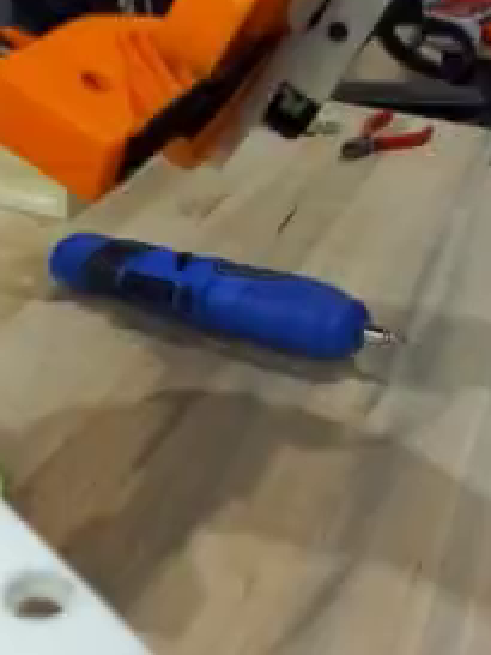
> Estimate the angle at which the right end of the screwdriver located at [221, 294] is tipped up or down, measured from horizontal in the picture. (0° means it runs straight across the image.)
15 degrees down
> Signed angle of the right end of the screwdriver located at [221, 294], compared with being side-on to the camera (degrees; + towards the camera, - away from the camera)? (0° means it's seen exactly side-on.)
21
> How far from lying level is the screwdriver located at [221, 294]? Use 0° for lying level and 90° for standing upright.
2 degrees
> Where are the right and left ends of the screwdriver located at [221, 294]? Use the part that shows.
[394, 340] and [52, 249]
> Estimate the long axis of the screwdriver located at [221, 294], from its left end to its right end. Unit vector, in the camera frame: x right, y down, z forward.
(0.92, 0.26, -0.31)
